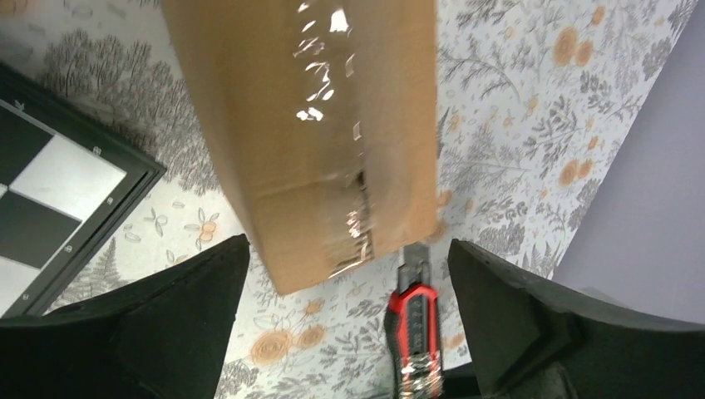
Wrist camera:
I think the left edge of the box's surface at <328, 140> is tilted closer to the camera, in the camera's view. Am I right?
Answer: Yes
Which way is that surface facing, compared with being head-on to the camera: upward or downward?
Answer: Downward
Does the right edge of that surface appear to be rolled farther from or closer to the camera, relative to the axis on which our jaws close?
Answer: Farther from the camera
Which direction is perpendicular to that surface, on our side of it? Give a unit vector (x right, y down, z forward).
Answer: [0.48, 0.40, -0.78]
